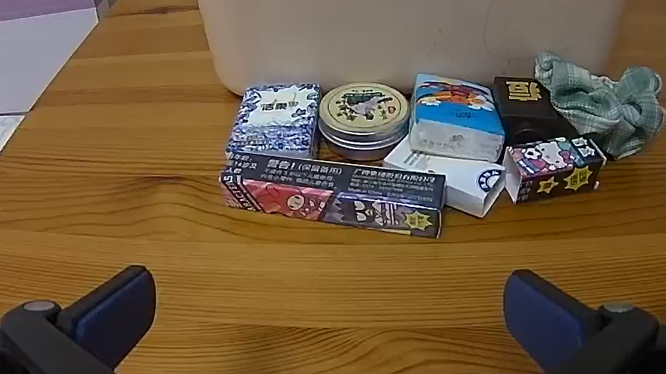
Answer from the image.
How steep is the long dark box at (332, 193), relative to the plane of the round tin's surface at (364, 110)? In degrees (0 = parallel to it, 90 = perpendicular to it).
1°
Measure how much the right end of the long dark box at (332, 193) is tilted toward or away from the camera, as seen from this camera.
13° toward the camera
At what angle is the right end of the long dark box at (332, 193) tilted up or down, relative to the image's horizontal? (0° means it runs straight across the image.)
8° down
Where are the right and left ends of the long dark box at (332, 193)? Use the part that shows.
(443, 209) and (220, 176)
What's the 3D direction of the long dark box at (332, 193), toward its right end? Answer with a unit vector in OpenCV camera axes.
(0.97, 0.14, -0.22)
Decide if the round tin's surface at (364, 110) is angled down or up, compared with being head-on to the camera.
up
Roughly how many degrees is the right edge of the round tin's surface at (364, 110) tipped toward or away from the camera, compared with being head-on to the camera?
0°
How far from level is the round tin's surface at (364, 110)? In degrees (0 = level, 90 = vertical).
1°
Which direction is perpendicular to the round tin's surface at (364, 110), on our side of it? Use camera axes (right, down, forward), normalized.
(-0.04, -0.71, -0.70)
